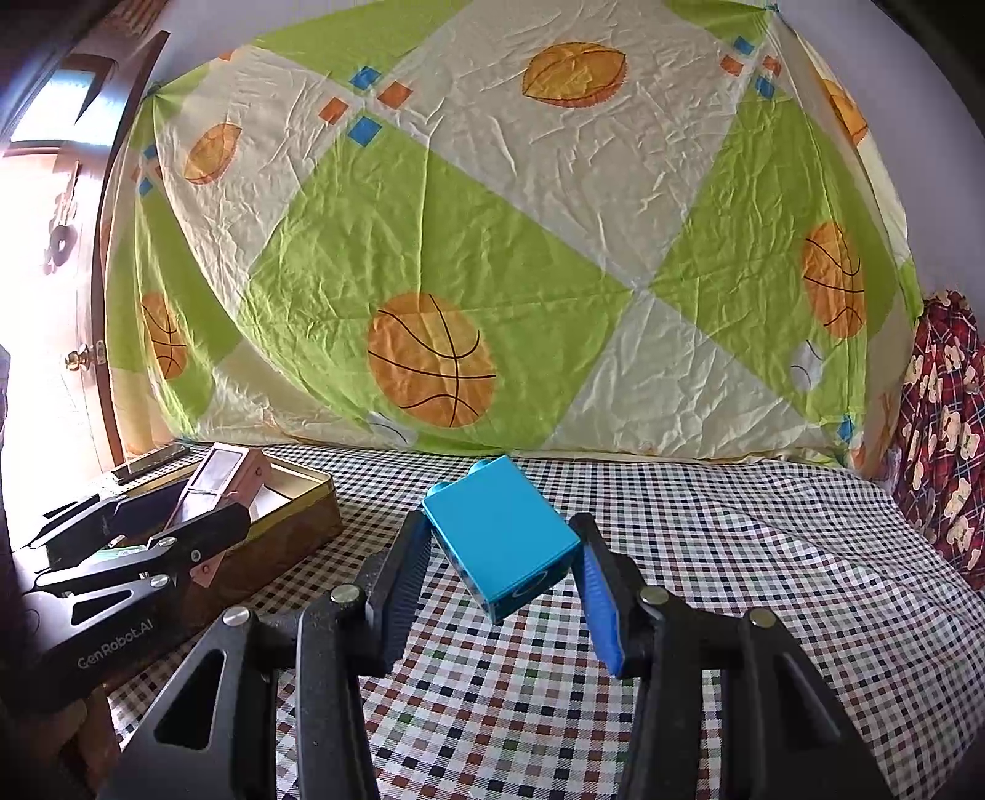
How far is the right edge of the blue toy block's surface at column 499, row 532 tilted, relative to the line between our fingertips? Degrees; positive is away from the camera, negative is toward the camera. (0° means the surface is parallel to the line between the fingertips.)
-1
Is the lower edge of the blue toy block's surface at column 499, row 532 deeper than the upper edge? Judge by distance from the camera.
No
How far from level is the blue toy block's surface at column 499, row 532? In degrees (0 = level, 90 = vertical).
31°
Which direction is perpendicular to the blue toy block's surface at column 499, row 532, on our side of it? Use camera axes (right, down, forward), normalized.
x=-0.02, y=-0.71, z=-0.71
